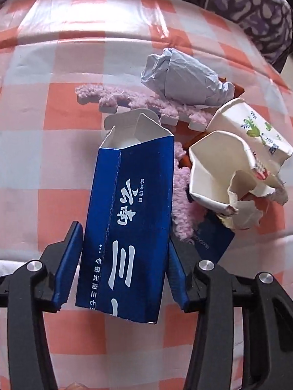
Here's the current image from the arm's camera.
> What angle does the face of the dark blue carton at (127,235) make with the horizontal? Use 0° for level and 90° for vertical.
35 degrees.
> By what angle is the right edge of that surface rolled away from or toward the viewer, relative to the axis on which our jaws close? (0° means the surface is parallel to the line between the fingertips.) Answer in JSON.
{"direction": "toward", "degrees": 28}
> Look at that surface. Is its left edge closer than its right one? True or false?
False.
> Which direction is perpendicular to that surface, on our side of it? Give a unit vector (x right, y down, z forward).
(-0.35, -0.26, -0.90)
